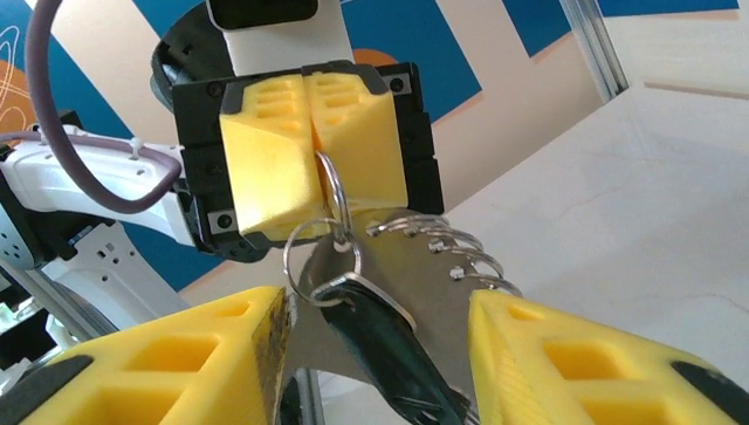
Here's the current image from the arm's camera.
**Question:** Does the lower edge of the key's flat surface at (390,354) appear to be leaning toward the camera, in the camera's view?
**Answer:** No

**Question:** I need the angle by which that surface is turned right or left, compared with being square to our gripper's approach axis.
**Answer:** Left by 10 degrees

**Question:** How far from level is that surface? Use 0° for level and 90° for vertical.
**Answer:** 83 degrees

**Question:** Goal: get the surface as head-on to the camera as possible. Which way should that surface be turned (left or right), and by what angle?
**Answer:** Turn it right by 11 degrees

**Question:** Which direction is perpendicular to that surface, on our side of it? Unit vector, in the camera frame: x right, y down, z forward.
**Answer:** x=-0.17, y=0.43, z=-0.89

